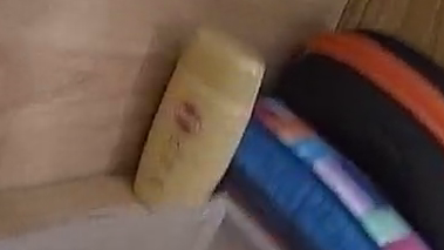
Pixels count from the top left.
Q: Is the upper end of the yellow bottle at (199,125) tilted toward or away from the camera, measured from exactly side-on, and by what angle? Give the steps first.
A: Ends: upper (235,39); lower (160,211)
Axis, lower to upper (right, down, forward): [0.42, -0.84, -0.36]
Result: toward by 22°
